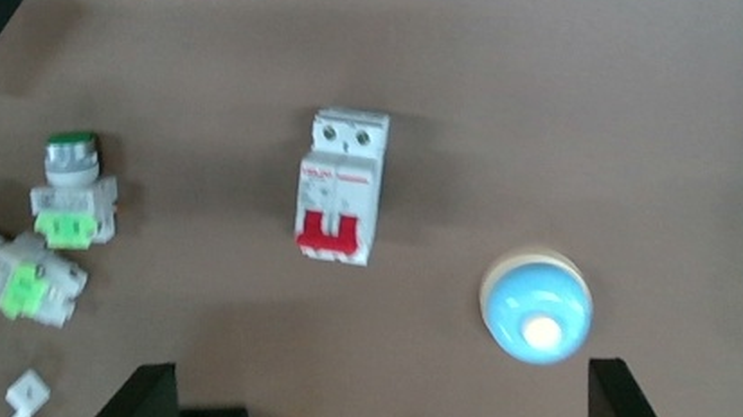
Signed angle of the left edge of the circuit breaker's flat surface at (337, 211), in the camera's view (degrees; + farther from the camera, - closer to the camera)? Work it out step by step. Normal (right, down, forward): [-0.08, 0.21, -0.98]
Result: 7
